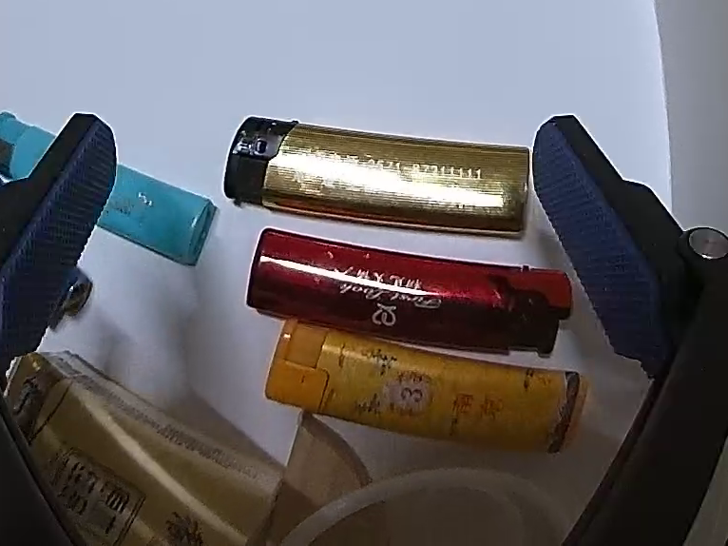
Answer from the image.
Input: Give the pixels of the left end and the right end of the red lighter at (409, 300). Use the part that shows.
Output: (251, 269) and (570, 315)
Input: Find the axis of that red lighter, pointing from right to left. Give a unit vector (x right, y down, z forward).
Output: [-0.98, -0.19, 0.09]
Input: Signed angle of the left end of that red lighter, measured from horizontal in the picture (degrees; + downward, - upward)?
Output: -8
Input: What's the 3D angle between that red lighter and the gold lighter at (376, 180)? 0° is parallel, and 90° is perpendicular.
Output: 2°
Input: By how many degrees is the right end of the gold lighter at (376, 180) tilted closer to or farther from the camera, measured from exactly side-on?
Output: 5° closer
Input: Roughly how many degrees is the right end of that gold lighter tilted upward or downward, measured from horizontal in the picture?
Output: 7° down
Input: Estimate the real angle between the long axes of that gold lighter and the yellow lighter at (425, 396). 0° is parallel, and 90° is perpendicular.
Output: 7°
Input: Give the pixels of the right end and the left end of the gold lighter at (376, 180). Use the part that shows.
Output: (527, 194) and (227, 157)
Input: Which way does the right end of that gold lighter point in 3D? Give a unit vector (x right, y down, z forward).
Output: [0.98, 0.15, -0.08]
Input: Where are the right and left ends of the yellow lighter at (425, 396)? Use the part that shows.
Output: (580, 418) and (273, 354)
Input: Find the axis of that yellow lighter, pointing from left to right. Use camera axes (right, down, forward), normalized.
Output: [0.96, 0.27, -0.09]
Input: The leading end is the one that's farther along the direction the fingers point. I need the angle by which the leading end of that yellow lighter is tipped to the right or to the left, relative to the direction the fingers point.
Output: 72° left
